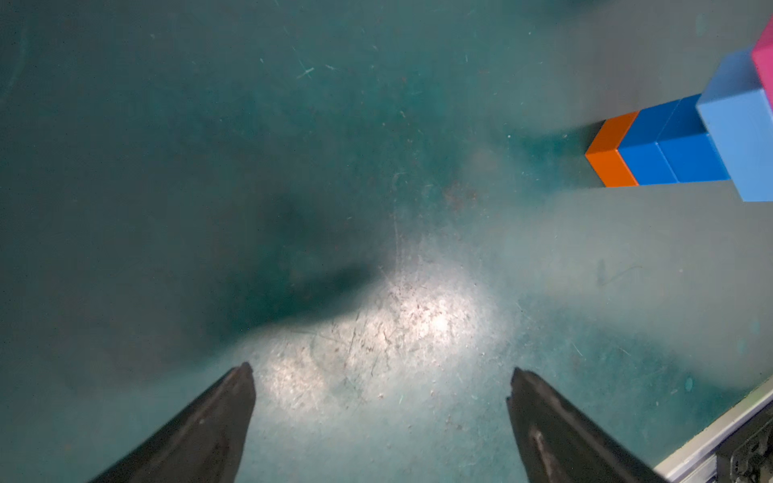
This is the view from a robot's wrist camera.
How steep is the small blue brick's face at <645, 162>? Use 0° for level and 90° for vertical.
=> 85 degrees
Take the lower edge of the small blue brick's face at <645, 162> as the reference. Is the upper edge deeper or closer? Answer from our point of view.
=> closer
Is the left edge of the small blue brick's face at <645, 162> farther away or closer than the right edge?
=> farther away
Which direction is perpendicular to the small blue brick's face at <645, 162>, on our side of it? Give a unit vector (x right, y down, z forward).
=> (-0.71, 0.70, -0.08)
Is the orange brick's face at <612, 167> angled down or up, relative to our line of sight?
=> down
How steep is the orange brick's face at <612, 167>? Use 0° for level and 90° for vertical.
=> 84 degrees
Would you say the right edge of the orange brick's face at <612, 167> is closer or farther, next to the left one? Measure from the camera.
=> closer
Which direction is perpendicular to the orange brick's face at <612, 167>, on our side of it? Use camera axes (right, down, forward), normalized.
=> (-0.68, 0.73, -0.05)
